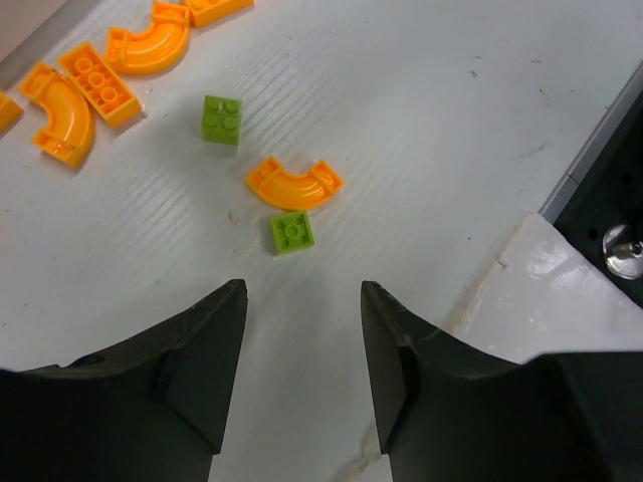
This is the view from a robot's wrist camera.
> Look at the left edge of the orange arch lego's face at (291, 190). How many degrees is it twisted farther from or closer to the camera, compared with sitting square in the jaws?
11° closer
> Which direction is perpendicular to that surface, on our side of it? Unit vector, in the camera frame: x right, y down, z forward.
(0.18, -0.06, -0.98)
